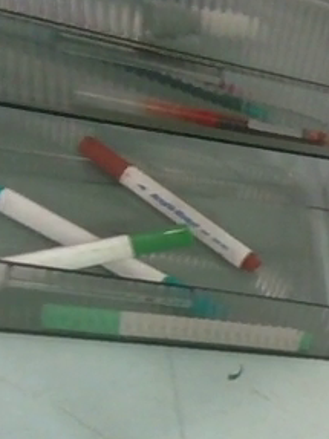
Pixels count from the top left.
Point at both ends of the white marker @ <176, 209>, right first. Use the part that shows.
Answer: <258, 268> and <81, 141>
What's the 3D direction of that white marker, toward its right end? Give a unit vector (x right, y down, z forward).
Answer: [0.68, 0.57, -0.46]
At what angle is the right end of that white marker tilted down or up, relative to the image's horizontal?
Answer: 36° down
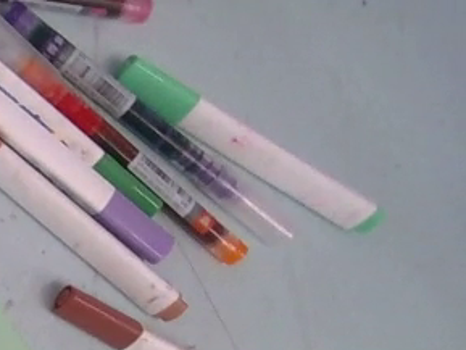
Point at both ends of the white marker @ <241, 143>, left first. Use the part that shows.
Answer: <121, 68> and <375, 226>
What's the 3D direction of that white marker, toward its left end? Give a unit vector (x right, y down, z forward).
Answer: [-0.72, -0.53, -0.44]
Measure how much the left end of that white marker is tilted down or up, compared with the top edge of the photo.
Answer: 32° up
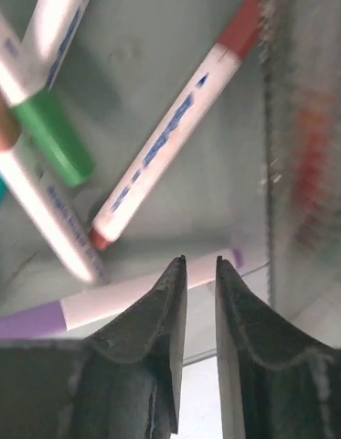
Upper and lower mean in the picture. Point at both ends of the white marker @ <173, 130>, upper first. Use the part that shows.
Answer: <261, 4> and <94, 245>
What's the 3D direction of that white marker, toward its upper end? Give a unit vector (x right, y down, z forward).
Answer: [0.57, -0.79, -0.23]
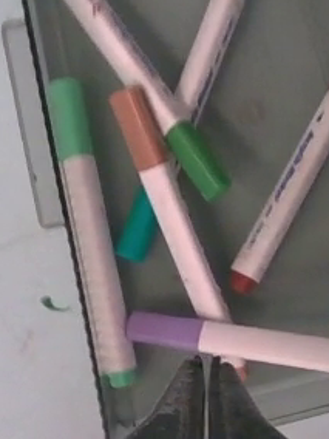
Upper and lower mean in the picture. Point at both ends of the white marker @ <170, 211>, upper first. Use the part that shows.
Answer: <122, 89> and <217, 326>
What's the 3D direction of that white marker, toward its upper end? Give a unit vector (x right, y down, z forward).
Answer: [-0.37, -0.92, -0.10]
